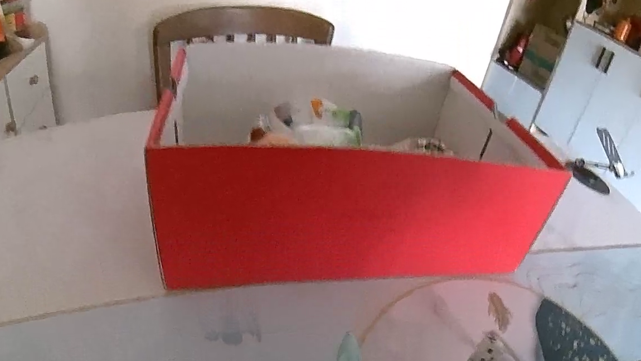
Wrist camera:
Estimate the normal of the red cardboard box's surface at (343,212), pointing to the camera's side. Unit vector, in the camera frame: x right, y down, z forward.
[0.18, 0.59, -0.79]
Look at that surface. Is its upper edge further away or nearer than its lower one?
Nearer.
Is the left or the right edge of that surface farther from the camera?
Right.
